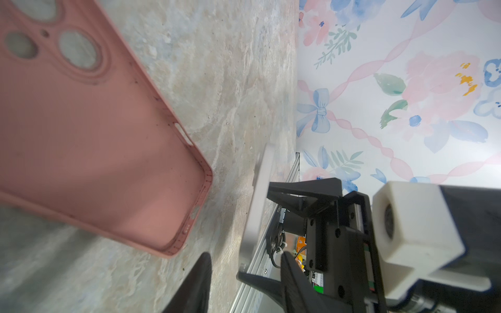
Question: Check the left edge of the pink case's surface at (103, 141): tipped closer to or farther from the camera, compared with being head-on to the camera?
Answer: Closer.

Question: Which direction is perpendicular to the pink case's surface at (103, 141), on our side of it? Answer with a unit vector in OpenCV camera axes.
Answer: x=0.91, y=0.08, z=-0.40

